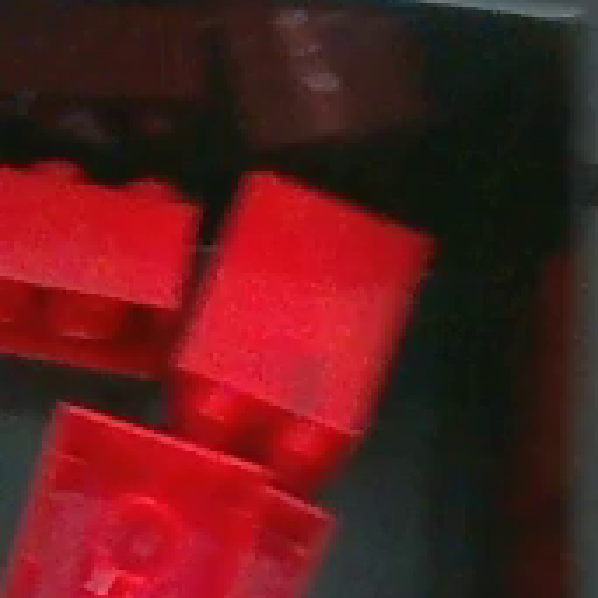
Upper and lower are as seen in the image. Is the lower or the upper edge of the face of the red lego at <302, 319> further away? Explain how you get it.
Normal (right, down, forward): (0.17, -0.39, -0.91)
Result: Upper

